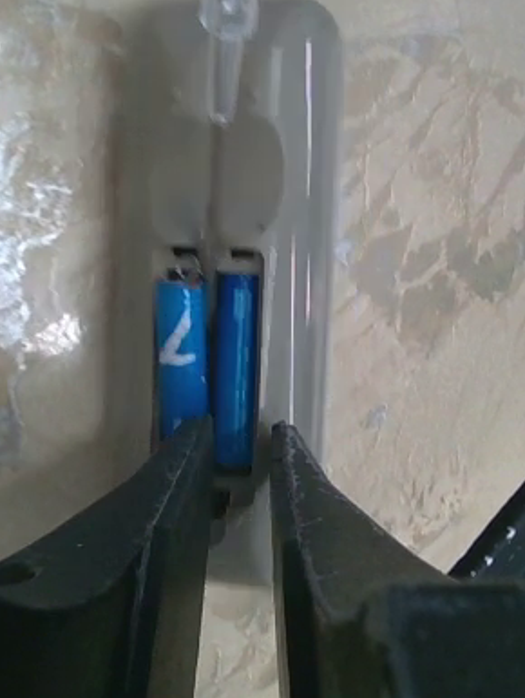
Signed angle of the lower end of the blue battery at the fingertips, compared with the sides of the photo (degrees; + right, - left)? -2
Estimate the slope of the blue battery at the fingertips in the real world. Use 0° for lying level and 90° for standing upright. 1°
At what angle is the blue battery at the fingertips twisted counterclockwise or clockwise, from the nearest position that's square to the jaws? clockwise by 3°
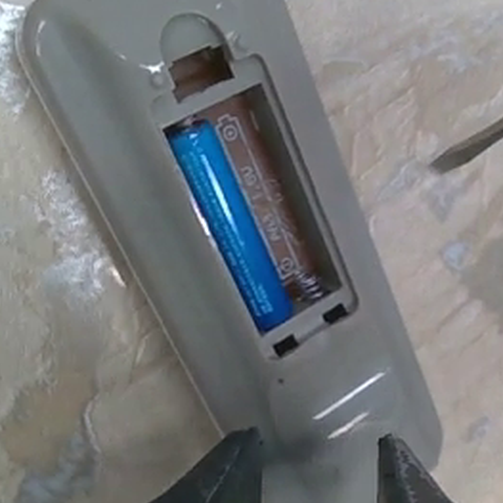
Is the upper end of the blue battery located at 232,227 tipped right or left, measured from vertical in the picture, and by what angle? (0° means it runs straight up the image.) left by 24°
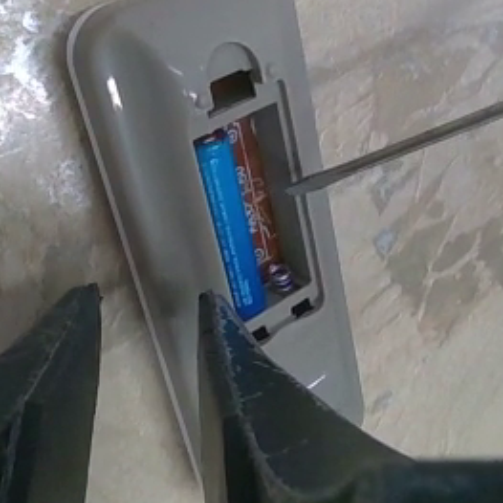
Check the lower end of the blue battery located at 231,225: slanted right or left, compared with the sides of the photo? right
